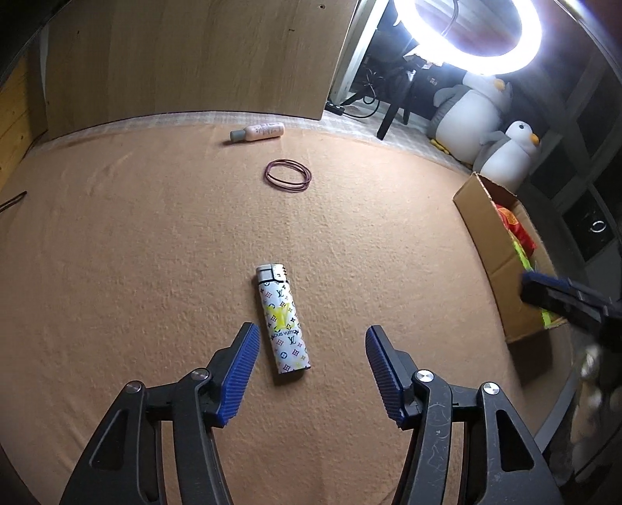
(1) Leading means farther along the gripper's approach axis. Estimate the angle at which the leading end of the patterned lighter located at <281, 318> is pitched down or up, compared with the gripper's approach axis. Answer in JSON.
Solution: {"direction": "up", "degrees": 47}
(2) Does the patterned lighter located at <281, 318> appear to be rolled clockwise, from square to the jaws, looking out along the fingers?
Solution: No.
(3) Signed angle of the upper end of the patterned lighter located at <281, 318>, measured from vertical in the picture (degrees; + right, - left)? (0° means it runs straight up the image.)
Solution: -14
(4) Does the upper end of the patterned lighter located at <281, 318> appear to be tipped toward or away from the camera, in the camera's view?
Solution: Away.
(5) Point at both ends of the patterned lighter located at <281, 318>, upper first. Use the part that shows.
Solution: <268, 263> and <295, 373>
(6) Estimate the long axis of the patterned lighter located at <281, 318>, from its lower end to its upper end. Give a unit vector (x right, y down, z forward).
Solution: [-0.26, -0.83, 0.48]
